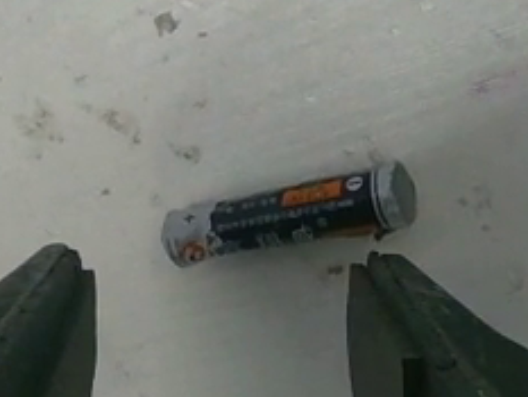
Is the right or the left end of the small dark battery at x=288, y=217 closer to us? The right end
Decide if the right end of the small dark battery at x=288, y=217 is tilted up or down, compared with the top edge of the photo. Up
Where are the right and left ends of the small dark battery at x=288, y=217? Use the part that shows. x=415, y=196 and x=161, y=237
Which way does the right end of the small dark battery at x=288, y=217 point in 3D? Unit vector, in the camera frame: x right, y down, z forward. (0.89, -0.15, -0.43)
